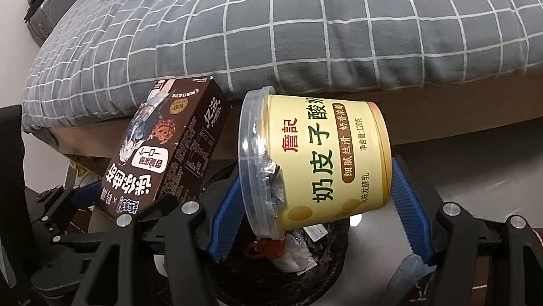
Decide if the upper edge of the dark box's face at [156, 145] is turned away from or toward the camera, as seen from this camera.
Away
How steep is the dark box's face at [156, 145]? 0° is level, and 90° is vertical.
9 degrees
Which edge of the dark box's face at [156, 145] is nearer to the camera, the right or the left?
Right
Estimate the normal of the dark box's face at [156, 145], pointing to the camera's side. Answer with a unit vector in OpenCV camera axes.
(-0.33, -0.50, -0.80)
